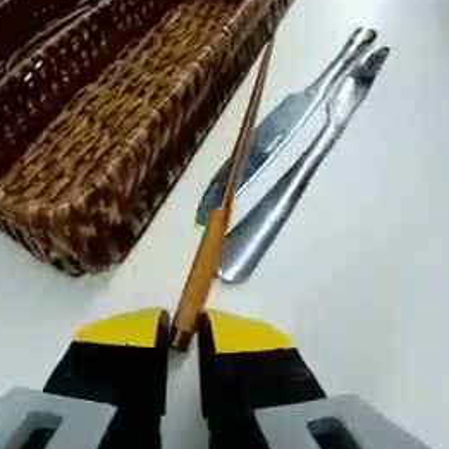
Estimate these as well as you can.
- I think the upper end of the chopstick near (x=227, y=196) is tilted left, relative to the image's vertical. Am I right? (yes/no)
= No.
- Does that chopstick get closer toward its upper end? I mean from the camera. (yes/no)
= No.
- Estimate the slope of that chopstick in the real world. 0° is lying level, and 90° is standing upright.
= 3 degrees.
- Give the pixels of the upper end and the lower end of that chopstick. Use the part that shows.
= (x=271, y=39) and (x=176, y=349)
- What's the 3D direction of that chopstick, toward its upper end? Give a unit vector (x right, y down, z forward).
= x=0.24, y=-0.82, z=0.51
